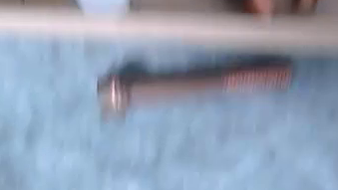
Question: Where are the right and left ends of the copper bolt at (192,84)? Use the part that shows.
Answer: (291,73) and (98,95)

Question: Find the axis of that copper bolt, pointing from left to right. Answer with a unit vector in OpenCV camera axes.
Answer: [0.99, -0.11, 0.11]

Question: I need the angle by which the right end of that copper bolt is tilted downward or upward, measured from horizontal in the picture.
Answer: 7 degrees up.

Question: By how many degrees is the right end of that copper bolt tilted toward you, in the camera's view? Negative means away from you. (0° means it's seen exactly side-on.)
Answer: -10

